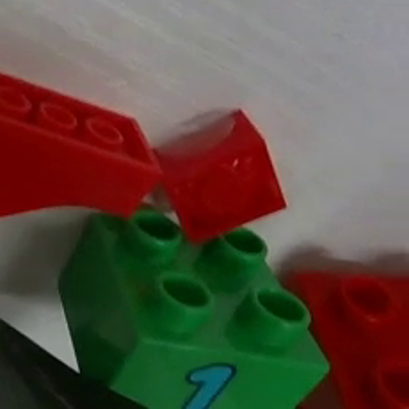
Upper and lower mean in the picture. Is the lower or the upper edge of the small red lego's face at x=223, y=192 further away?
the lower edge
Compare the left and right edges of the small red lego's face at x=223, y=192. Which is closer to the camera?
the left edge
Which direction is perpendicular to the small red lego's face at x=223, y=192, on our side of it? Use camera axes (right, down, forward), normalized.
x=0.30, y=0.38, z=-0.88
